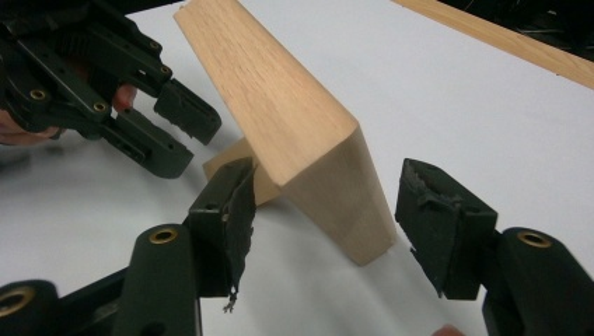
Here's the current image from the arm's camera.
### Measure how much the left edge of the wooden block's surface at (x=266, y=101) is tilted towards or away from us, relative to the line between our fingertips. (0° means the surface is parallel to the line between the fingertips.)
Away by 20 deg

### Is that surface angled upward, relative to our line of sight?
Yes

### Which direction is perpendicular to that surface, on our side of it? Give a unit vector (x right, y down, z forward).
[-0.34, -0.47, -0.82]

